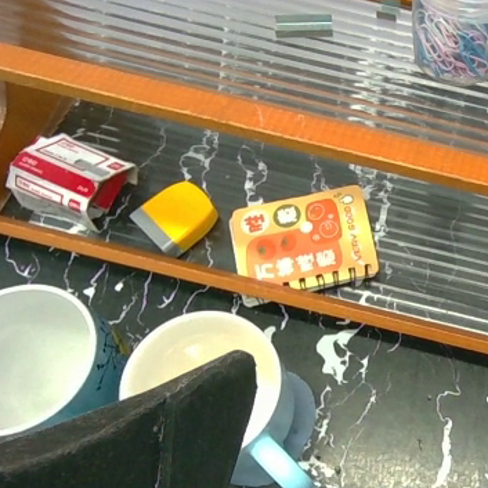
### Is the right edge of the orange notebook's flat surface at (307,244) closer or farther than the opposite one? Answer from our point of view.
closer

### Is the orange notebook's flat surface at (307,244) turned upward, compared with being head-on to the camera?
yes

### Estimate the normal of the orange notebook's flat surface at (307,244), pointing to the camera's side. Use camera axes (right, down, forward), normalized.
x=-0.29, y=-0.42, z=-0.86

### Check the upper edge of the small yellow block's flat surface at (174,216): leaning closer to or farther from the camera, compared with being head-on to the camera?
farther

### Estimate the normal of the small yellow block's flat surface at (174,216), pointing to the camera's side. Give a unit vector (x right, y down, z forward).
x=-0.17, y=-0.42, z=-0.89

